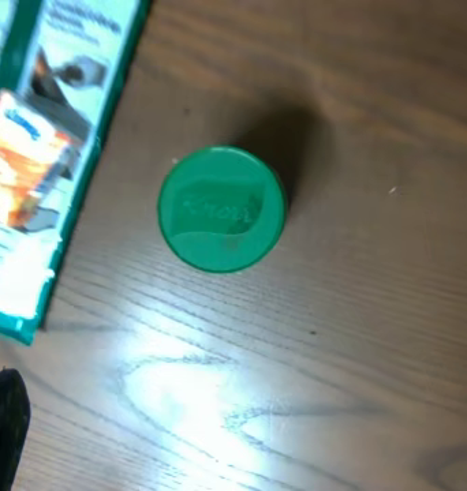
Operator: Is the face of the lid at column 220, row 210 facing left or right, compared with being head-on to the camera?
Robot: Left.
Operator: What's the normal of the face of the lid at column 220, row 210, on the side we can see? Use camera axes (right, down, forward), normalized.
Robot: x=-0.14, y=0.11, z=-0.98
